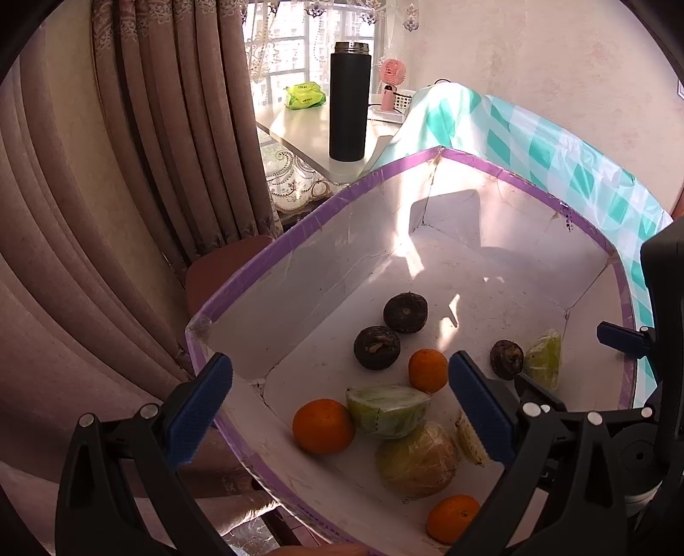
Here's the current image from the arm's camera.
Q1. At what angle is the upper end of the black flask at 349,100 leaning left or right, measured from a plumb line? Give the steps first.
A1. Ends: upper 352,41; lower 346,161
Axis, lower to upper (right, down, forward): (0.03, -0.67, -0.74)
Up: (-0.02, -0.62, -0.78)
Result: 2 degrees right

